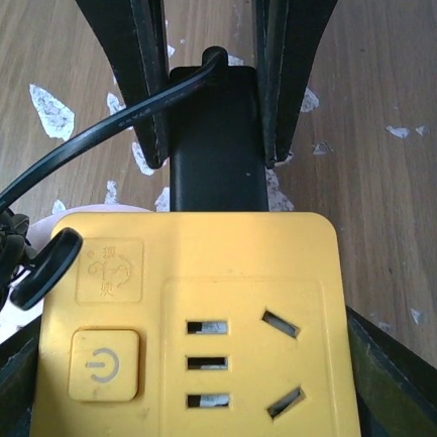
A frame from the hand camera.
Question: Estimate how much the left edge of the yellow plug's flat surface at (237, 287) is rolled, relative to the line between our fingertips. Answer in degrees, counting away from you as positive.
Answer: -2

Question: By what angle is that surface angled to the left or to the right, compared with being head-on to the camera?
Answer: right by 8 degrees

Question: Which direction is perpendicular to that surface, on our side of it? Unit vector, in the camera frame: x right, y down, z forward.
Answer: [0.08, -0.27, -0.96]

